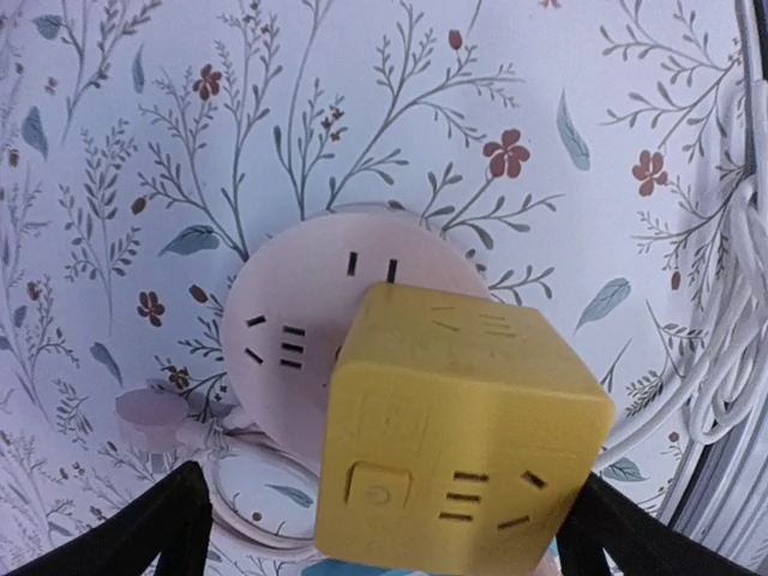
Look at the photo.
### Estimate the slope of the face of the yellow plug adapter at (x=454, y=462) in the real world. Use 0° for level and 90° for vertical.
2°

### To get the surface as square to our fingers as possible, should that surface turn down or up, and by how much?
Turn it 12° down

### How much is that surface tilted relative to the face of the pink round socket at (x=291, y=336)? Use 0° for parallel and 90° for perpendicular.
0°

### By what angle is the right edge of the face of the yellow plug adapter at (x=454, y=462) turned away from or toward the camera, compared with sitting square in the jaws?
6° toward

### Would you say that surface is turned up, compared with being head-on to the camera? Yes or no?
No

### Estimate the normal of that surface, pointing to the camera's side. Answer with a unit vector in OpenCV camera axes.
(-0.10, 0.24, -0.97)

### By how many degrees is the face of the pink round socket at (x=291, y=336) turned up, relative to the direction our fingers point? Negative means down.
12

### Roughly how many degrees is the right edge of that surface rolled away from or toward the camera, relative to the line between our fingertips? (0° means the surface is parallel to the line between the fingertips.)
6° toward

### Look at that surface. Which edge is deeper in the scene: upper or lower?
Lower

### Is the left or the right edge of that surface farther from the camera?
Left

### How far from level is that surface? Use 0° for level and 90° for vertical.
2°

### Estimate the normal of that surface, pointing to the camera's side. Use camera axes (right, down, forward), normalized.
(-0.09, 0.24, -0.97)

